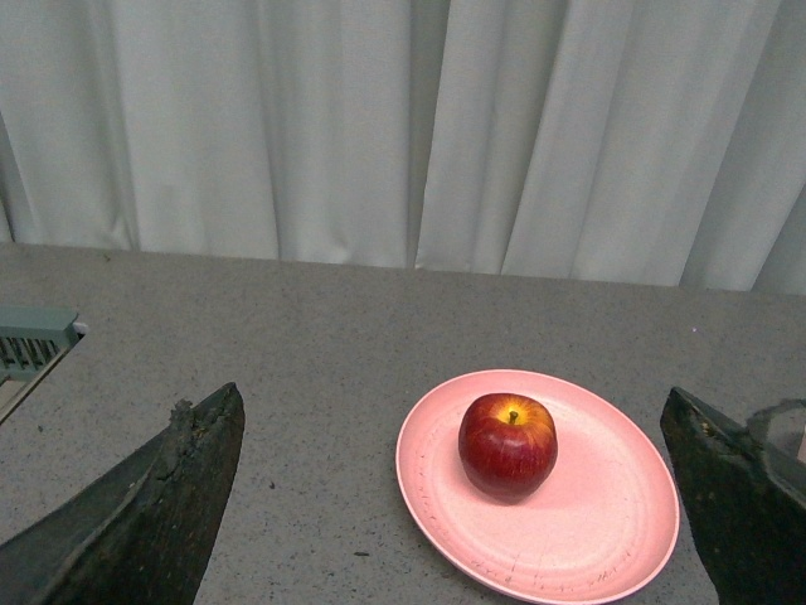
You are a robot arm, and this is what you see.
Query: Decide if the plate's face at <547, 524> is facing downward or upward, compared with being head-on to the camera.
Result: Upward
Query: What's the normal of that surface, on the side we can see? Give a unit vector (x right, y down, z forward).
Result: x=0.06, y=-0.83, z=-0.55
